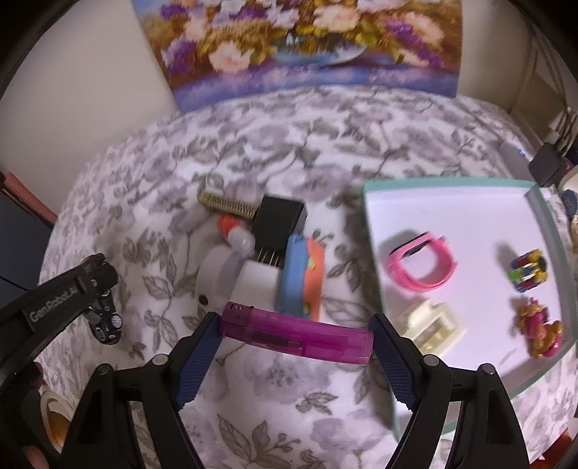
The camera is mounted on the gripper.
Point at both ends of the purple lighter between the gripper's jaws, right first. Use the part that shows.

(x=372, y=350) and (x=221, y=317)

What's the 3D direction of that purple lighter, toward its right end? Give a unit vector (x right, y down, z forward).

(0.97, 0.18, -0.17)

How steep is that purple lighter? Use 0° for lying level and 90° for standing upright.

6 degrees.

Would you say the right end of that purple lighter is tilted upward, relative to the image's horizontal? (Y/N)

N

